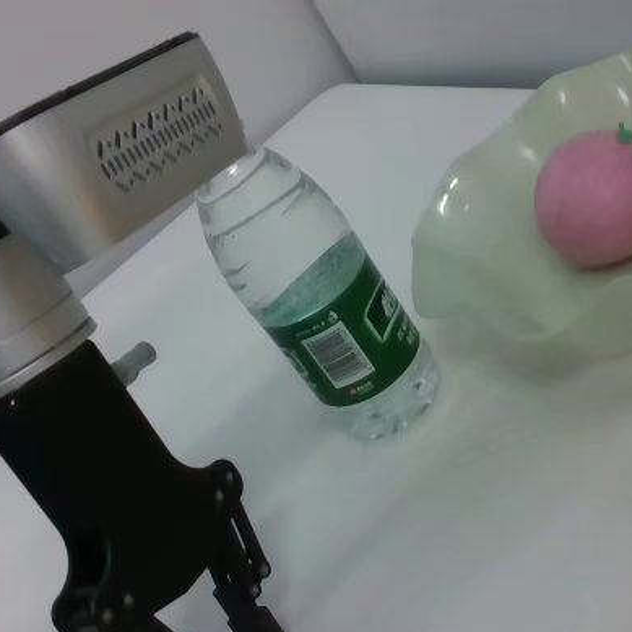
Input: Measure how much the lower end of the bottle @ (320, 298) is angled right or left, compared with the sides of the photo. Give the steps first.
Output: Ends: lower (411, 423); upper (225, 168)
Result: 36 degrees right
